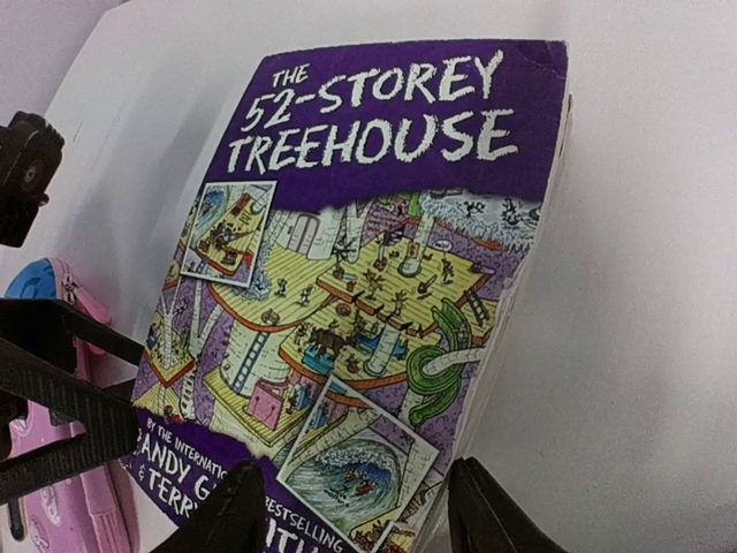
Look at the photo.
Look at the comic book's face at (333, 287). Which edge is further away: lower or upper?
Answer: The upper edge.
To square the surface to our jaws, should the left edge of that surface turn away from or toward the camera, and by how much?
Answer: Turn it toward the camera by 26 degrees.
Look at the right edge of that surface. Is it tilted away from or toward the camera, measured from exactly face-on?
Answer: Toward the camera.
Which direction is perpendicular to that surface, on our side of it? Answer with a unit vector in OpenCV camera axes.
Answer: (-0.43, -0.23, -0.87)
